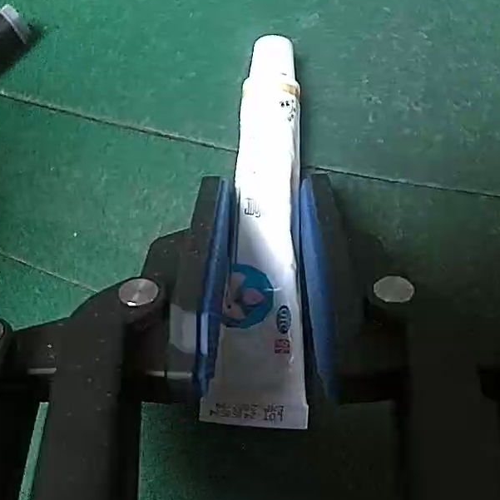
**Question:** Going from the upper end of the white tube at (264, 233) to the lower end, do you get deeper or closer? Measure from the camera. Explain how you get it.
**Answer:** Ends: lower (255, 427); upper (273, 35)
Axis, upper to lower (right, down, forward): [-0.05, 0.97, -0.25]
Result: Closer.

